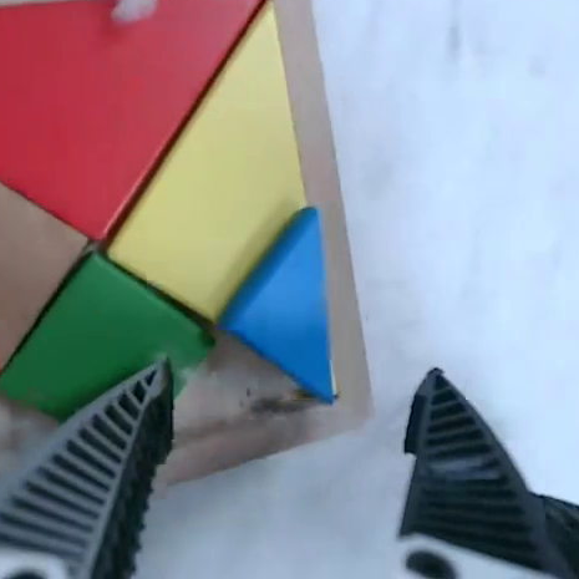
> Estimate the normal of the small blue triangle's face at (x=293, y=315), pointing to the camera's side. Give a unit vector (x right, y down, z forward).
[0.46, 0.17, -0.87]
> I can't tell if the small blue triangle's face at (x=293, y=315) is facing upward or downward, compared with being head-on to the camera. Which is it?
Down.
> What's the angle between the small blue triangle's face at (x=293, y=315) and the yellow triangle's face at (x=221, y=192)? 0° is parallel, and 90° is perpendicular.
4°.
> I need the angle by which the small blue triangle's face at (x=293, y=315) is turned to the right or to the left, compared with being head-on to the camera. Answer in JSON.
{"direction": "right", "degrees": 29}
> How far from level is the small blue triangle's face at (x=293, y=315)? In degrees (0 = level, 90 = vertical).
1°.
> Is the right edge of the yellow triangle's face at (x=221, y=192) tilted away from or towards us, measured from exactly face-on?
Away.
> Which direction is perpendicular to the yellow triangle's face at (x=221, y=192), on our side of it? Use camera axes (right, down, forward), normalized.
[0.41, 0.14, -0.90]
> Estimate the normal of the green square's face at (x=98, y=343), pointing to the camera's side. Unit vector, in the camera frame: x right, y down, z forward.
[0.39, 0.16, -0.91]
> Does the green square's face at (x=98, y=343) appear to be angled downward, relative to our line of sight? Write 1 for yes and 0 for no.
1
